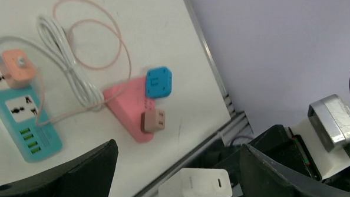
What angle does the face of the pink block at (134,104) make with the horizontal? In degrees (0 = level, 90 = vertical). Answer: 11 deg.
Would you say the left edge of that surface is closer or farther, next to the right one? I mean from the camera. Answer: Closer.
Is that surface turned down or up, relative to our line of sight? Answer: Up.
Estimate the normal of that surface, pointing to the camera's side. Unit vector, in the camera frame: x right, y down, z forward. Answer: x=0.80, y=-0.19, z=-0.57
